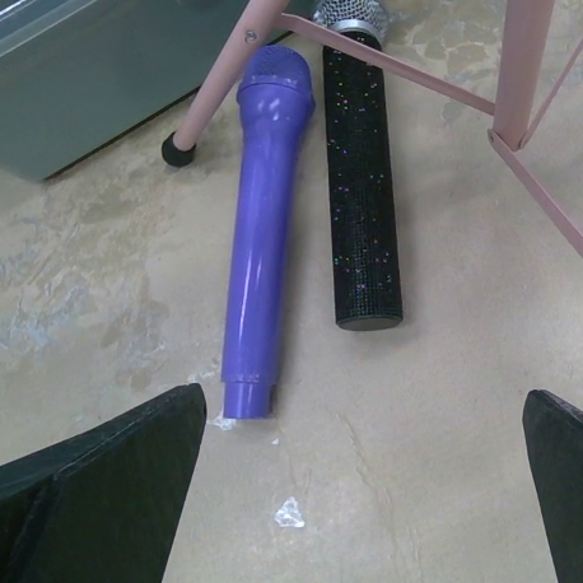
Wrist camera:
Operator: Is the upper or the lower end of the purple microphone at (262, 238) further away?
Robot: The upper end.
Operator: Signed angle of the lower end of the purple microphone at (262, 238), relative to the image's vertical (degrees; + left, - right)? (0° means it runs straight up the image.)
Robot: 5
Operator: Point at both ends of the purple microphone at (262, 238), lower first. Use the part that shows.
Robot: (246, 418) and (280, 46)
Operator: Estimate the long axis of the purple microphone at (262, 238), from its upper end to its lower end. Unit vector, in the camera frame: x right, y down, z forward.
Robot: [-0.08, 0.98, -0.20]
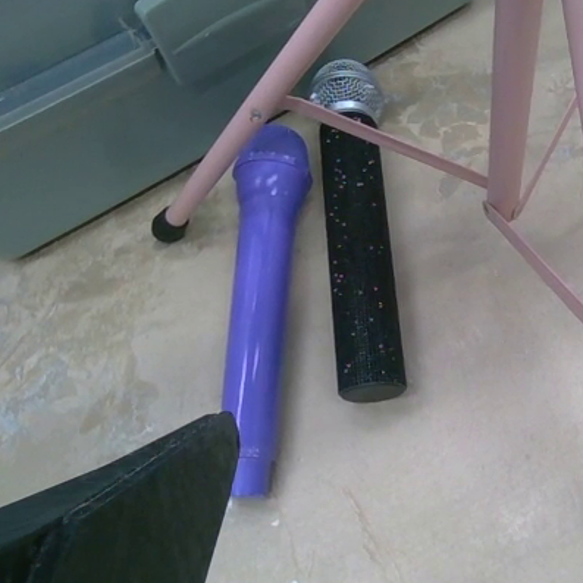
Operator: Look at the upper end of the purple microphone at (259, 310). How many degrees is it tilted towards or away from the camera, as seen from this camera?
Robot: 22 degrees away from the camera.
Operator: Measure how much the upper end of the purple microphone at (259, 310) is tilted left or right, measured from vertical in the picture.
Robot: 4 degrees right.
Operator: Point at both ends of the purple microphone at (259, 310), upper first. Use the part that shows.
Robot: (273, 124) and (246, 497)
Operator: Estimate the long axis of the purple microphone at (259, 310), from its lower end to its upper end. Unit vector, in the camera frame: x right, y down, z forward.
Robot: [0.05, -0.92, 0.38]
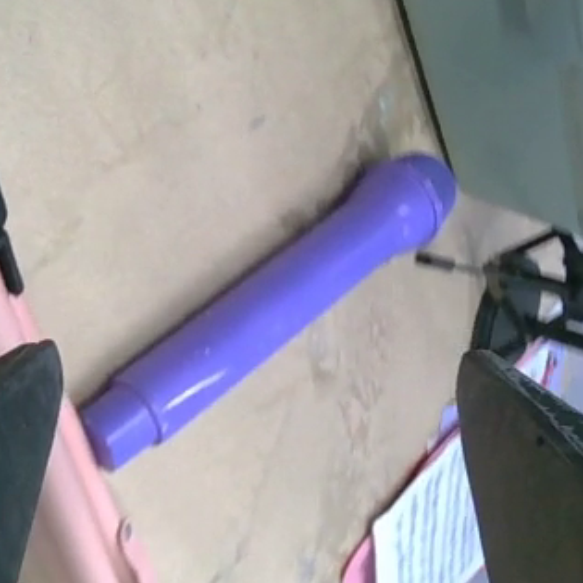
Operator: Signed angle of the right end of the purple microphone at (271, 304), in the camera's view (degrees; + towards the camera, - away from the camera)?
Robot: -36
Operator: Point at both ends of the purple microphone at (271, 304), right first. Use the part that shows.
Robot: (446, 167) and (88, 448)
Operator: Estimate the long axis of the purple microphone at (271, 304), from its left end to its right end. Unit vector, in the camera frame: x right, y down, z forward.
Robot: [0.65, -0.51, 0.57]
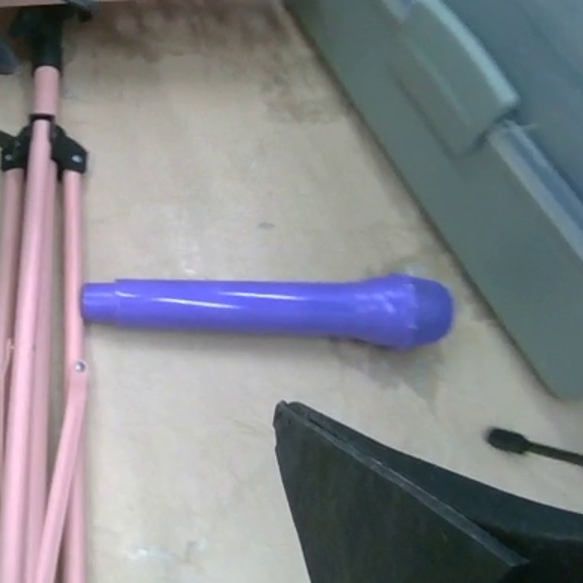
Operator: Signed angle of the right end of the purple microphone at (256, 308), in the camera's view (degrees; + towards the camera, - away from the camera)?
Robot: -12
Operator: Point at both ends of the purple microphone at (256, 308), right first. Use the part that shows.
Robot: (453, 317) and (81, 300)
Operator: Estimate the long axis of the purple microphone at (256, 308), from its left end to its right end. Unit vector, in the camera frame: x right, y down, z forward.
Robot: [0.97, 0.04, 0.24]
